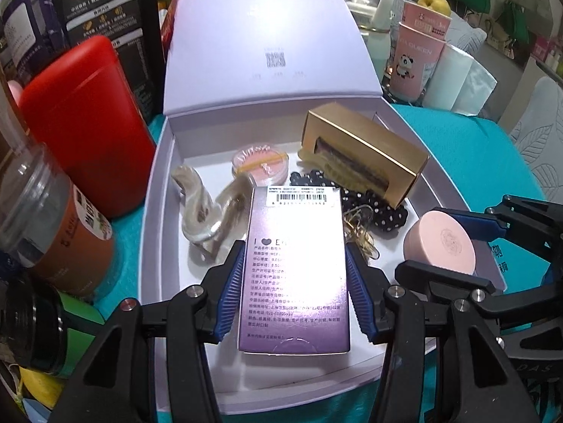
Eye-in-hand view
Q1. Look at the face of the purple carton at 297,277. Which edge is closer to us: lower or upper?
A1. The lower edge.

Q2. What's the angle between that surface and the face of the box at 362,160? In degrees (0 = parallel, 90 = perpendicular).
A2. 80 degrees.

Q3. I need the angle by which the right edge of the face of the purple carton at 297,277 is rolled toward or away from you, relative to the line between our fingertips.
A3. 1 degree away from me.

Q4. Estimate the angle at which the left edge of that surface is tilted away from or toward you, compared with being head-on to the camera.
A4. 3 degrees toward me.

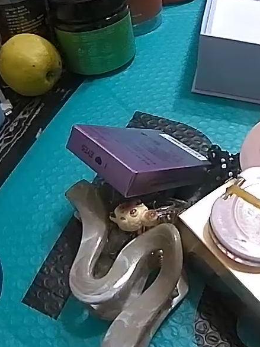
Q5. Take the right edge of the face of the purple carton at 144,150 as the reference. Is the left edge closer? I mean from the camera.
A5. Yes.

